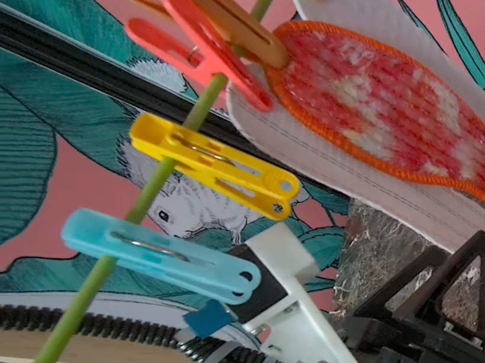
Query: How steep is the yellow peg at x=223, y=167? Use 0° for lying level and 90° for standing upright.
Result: 79 deg
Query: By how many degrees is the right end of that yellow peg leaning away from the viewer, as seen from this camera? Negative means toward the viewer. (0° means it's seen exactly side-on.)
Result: -4
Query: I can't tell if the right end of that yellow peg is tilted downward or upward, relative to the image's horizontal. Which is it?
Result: Down
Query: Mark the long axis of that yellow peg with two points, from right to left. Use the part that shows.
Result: x=294, y=202 and x=133, y=124
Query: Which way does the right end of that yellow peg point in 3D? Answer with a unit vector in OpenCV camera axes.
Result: x=0.90, y=0.43, z=-0.04
